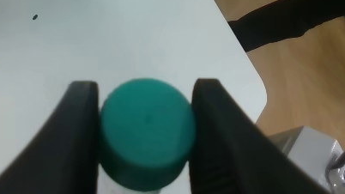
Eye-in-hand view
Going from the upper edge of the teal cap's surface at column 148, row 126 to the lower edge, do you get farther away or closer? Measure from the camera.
closer
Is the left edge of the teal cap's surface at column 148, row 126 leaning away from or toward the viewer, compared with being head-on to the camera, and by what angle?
6° toward
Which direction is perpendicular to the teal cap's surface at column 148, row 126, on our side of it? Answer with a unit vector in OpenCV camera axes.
[0.12, -0.60, -0.79]
